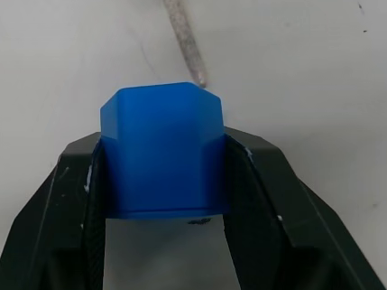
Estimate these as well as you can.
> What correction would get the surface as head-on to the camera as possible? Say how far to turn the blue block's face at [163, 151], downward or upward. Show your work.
Normal (right, down, forward): [0.06, -0.08, -0.99]
Result: turn it 4° down
